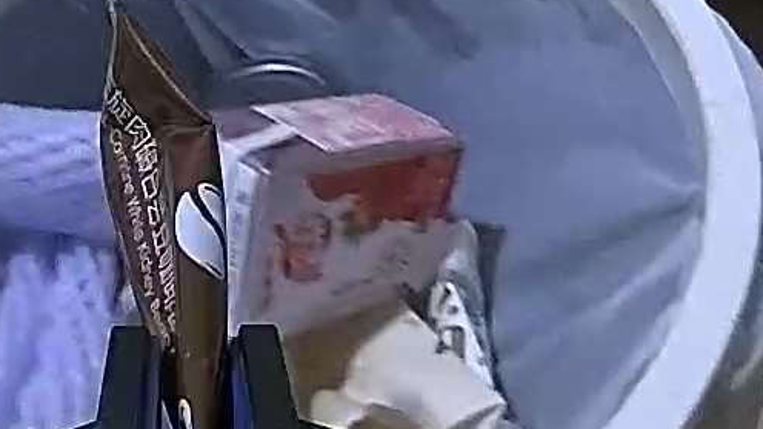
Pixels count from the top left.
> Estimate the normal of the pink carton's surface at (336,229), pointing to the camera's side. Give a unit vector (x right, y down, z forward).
x=0.65, y=0.38, z=-0.66
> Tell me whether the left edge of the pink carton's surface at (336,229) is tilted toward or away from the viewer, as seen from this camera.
Toward the viewer
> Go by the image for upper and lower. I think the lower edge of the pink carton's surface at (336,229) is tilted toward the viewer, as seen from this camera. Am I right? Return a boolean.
False
